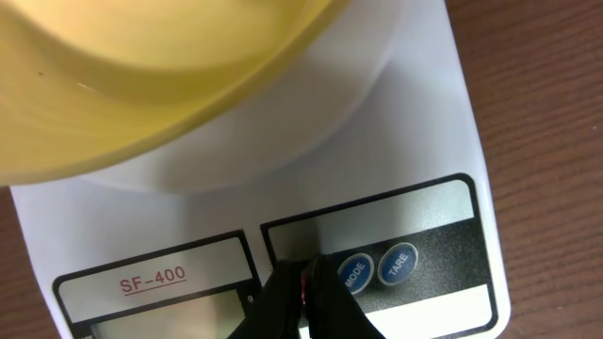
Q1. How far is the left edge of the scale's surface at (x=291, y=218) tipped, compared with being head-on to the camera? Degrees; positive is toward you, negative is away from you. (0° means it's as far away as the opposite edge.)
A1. -3

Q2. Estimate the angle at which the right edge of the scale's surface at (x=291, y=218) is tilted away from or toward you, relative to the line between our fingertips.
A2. 1 degree toward

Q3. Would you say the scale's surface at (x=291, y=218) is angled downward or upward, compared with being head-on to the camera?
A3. Down

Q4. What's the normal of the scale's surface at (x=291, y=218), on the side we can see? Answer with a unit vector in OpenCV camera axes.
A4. x=-0.02, y=0.11, z=-0.99

